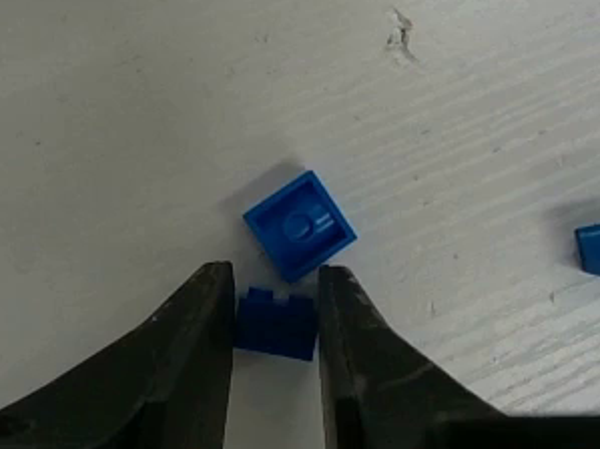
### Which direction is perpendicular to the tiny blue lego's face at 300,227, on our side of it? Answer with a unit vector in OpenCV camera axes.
[-0.04, -0.08, -1.00]

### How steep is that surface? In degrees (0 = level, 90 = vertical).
8 deg

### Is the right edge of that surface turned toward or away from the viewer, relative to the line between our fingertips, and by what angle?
toward by 1 deg

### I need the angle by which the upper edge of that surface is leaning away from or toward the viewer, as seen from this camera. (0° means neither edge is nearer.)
away by 5 deg

